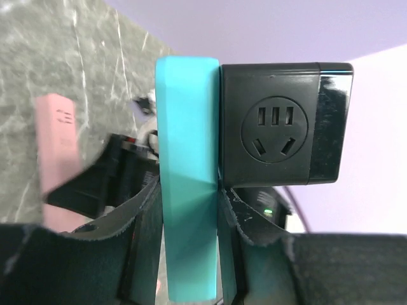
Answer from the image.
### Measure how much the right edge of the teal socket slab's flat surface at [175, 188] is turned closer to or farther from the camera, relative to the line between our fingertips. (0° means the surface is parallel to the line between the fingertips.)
Farther from the camera by 2°

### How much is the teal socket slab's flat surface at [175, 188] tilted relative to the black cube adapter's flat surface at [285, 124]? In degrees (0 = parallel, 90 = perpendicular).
1°

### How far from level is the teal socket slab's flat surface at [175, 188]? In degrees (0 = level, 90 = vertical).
60°

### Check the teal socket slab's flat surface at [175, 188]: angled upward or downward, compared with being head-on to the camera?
Downward

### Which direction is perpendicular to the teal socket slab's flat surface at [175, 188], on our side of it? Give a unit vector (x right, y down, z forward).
x=0.02, y=0.24, z=-0.97

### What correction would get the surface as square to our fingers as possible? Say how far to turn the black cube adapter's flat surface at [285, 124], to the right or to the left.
Turn it to the left by 1°

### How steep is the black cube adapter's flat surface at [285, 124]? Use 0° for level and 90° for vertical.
61°

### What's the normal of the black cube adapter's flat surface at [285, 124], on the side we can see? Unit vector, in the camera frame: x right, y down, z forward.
x=0.01, y=0.23, z=-0.97

